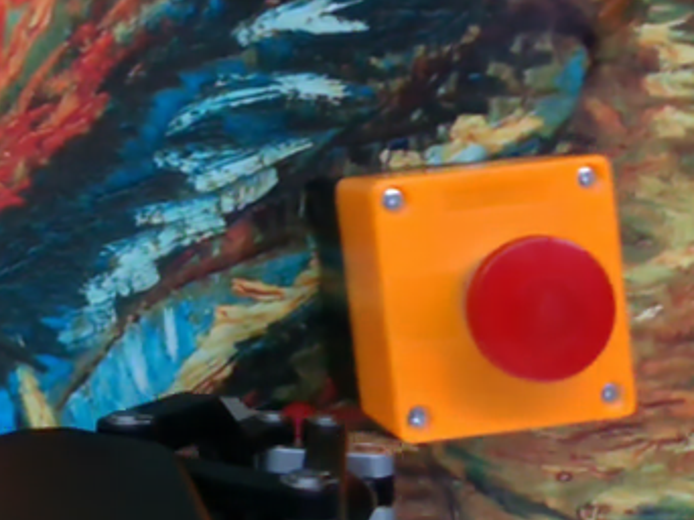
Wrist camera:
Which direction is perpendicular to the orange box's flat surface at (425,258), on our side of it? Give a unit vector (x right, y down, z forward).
(0.31, 0.08, -0.95)
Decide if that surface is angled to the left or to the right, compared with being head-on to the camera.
Right
